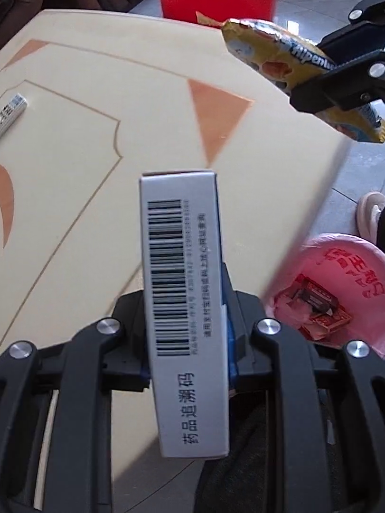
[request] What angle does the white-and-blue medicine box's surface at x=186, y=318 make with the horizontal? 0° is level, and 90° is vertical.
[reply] 16 deg
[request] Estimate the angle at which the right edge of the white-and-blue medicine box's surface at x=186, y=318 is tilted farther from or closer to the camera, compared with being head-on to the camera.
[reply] 2 deg closer
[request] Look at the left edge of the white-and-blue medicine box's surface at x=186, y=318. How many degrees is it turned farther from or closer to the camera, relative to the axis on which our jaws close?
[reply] 2 deg farther
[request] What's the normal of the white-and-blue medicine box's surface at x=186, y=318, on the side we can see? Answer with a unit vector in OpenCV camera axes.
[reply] [-0.01, 0.04, -1.00]
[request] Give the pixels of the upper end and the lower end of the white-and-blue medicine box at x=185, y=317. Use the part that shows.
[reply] x=175, y=172 and x=197, y=459
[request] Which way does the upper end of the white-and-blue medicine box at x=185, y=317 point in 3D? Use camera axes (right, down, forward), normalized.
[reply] [-0.07, -1.00, -0.04]
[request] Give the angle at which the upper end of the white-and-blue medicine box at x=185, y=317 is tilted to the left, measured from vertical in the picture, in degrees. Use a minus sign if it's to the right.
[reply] 4
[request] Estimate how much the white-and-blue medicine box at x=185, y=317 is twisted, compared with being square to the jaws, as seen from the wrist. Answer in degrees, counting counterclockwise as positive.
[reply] 5
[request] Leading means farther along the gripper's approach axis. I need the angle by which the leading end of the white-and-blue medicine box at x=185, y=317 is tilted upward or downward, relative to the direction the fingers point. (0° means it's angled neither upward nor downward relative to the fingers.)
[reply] 66 deg up
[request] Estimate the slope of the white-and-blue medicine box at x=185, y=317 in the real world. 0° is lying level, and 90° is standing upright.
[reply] 13 deg
